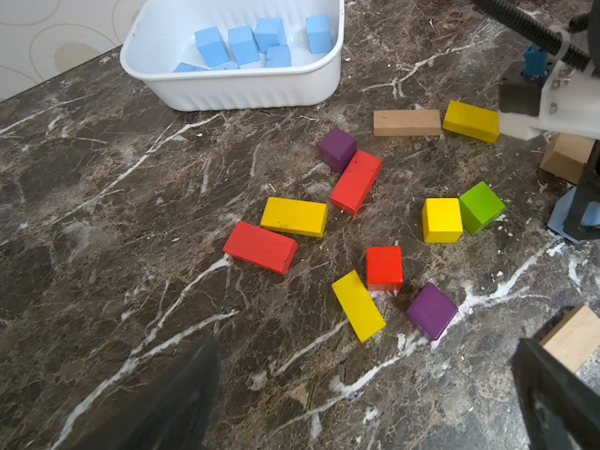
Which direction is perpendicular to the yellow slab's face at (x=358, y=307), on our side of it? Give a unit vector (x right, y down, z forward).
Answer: [-0.24, -0.36, -0.90]
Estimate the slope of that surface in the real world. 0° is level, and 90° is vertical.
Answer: 1°
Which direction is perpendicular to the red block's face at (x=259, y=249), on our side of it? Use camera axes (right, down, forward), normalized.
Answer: [-0.23, -0.36, -0.90]
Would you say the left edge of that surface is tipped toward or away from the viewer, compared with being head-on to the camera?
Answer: away
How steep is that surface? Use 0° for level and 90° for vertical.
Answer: 0°
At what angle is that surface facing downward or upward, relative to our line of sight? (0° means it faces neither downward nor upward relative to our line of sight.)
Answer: up by 19°
